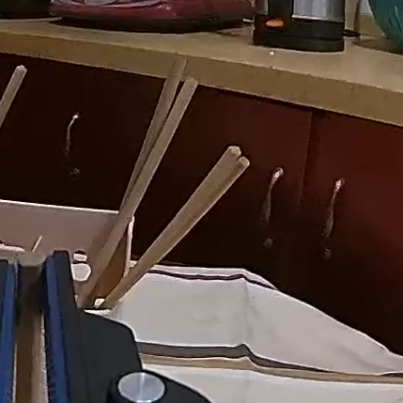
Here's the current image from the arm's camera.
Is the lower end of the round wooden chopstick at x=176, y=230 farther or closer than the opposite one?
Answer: farther
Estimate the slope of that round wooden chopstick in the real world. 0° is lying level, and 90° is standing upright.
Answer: 56°
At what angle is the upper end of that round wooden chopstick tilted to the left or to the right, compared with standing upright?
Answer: right by 30°
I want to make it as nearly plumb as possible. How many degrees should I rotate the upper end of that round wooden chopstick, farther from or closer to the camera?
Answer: turn it farther from the camera by 20°
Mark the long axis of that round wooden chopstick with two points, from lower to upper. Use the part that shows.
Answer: x=105, y=304 and x=244, y=152
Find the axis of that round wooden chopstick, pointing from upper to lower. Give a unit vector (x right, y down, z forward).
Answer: (-0.55, 0.61, 0.57)
